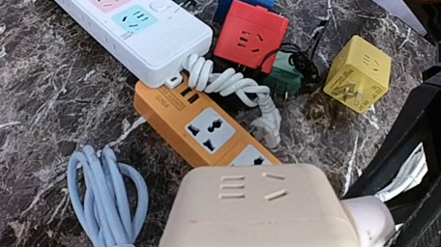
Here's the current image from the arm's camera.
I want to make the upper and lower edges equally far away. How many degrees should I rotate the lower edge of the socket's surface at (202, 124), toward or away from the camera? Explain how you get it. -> Normal (right, down, forward): (0.23, -0.44, -0.86)
Result: turn it 27 degrees away from the camera
